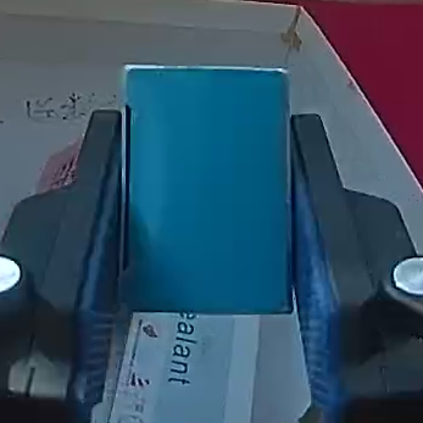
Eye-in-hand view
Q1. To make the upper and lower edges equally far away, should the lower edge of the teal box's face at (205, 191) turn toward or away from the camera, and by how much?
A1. turn it 3° toward the camera

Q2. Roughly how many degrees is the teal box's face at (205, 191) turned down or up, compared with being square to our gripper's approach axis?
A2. 32° up

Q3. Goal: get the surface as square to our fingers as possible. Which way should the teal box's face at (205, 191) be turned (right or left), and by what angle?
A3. 0°

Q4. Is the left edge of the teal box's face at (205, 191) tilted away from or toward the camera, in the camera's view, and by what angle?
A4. 1° toward the camera

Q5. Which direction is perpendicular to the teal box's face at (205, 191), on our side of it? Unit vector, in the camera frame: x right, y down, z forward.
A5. x=0.03, y=0.09, z=-1.00

